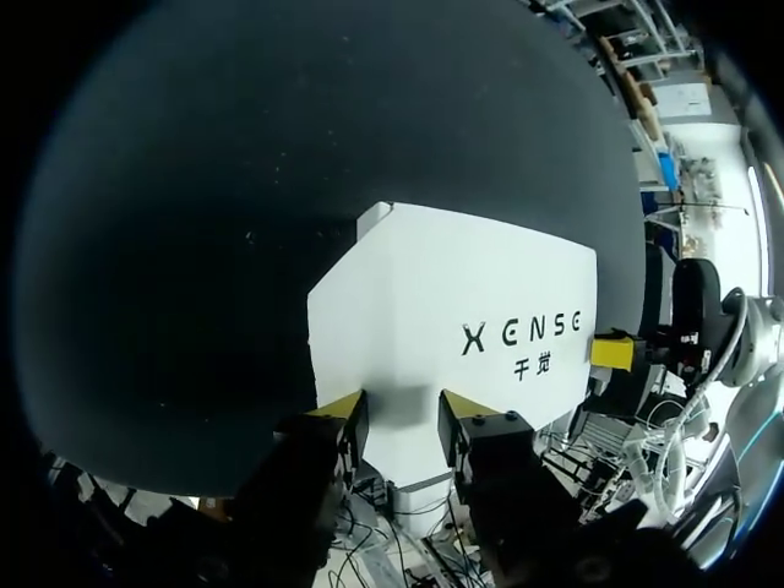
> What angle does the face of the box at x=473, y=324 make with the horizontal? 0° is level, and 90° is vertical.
4°
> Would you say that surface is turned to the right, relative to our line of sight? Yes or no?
Yes
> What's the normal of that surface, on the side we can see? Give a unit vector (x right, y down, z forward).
(0.39, 0.02, -0.92)
